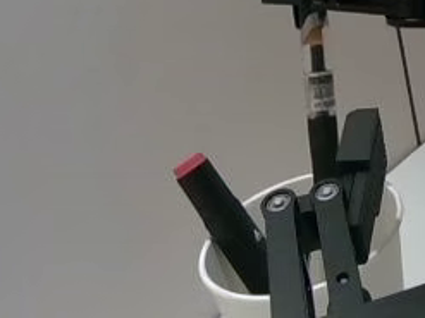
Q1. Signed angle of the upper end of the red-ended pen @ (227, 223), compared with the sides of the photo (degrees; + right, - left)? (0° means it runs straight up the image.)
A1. -31

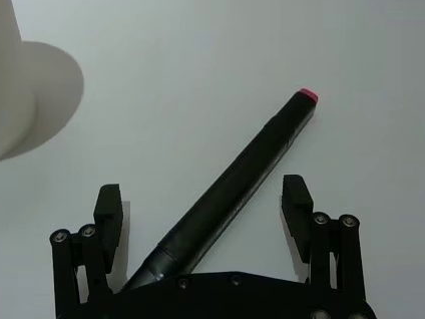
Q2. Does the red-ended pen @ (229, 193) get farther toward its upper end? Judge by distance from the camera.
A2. Yes

